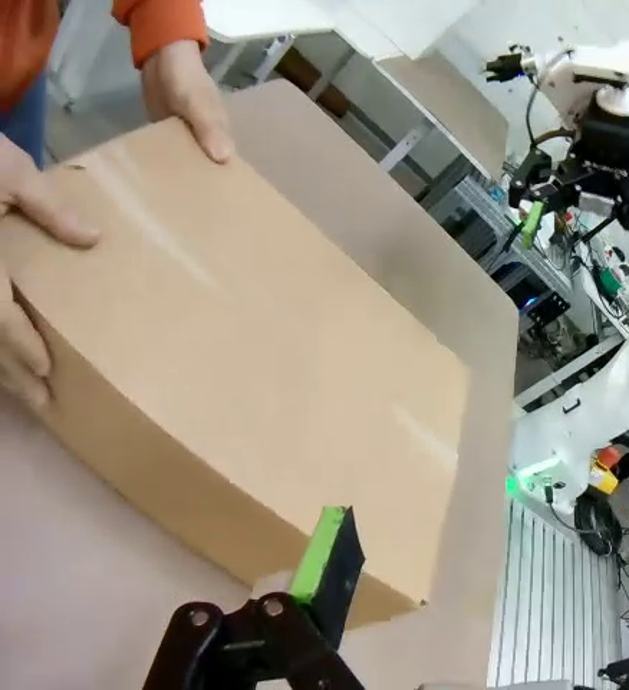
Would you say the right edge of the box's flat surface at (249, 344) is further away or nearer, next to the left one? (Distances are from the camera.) Further away.
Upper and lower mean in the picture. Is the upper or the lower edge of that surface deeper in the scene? Upper.
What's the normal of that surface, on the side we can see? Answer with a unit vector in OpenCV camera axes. (0.54, -0.52, -0.66)
